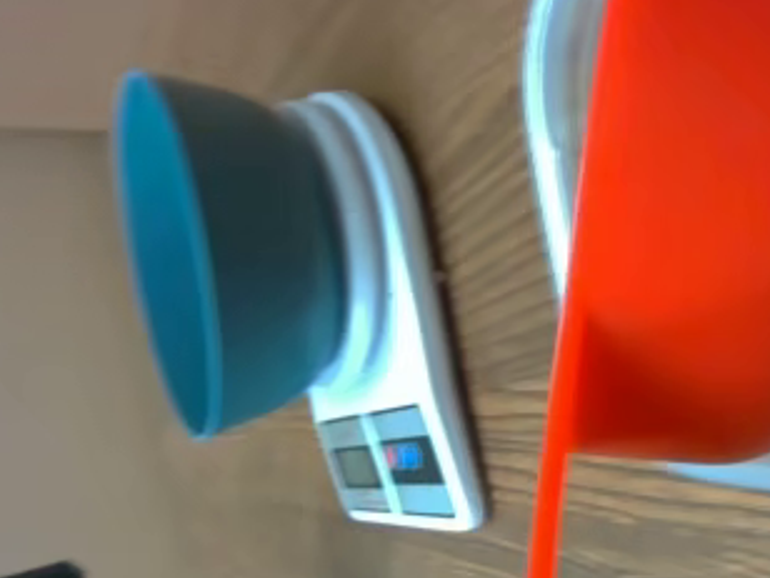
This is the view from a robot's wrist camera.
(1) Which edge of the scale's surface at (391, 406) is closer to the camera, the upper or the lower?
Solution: the upper edge
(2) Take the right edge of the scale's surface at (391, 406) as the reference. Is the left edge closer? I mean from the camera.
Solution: no
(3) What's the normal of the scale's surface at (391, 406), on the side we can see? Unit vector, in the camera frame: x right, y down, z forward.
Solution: [-0.88, 0.20, -0.44]
